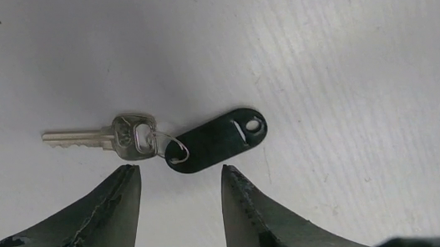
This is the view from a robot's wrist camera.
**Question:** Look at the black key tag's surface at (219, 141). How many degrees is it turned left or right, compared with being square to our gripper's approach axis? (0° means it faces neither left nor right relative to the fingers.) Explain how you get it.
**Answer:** Normal (right, down, forward): [0.06, 0.53, -0.84]
Fingers: [-0.06, -0.76, 0.65]
Result: Left by 1 deg.

